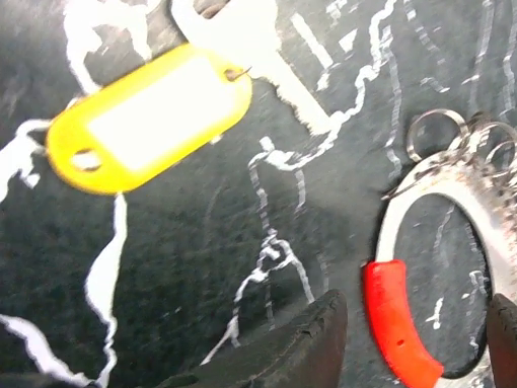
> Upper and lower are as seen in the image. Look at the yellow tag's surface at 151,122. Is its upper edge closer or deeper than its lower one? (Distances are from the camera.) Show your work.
Normal (right, down, forward): x=0.28, y=0.33, z=-0.90
Result: Closer.
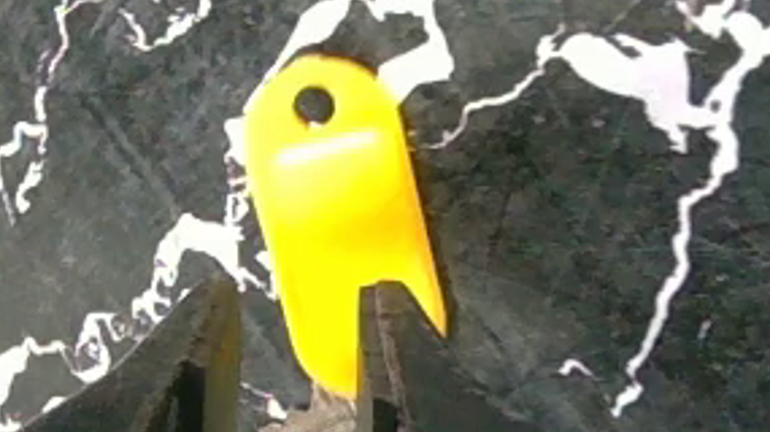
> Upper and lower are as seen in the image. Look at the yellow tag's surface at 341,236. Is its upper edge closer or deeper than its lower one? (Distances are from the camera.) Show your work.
Normal (right, down, forward): x=-0.08, y=0.36, z=-0.93
Result: Closer.
